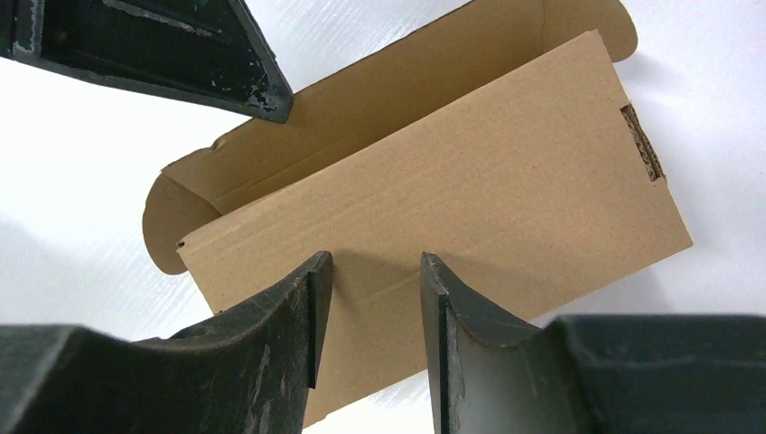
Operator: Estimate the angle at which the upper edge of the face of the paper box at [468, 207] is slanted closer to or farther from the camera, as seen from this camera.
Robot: 4 deg closer
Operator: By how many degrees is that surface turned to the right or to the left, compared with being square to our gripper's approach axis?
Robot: 3 deg left
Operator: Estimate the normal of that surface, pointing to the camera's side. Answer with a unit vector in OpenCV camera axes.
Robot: x=-0.06, y=0.09, z=-0.99
